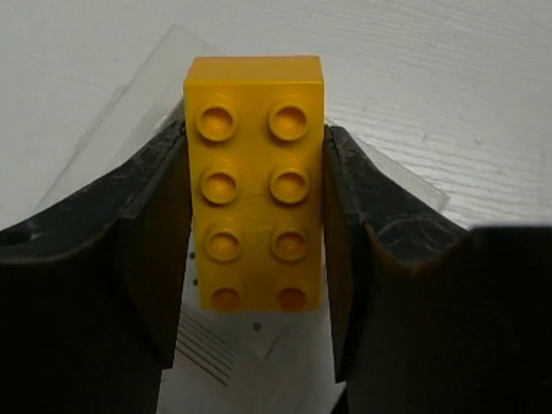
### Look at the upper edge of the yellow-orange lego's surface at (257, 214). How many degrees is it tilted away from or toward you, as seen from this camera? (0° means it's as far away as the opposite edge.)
29 deg toward me

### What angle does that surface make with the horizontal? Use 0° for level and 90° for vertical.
32 deg

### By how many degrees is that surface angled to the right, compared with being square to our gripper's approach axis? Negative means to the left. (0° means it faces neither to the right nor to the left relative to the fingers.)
0

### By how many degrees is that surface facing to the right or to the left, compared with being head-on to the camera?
3 deg to the left

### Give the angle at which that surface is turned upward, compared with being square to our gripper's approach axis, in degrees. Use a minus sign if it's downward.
36

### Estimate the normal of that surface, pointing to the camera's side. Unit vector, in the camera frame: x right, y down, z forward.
(-0.01, 0.47, -0.88)

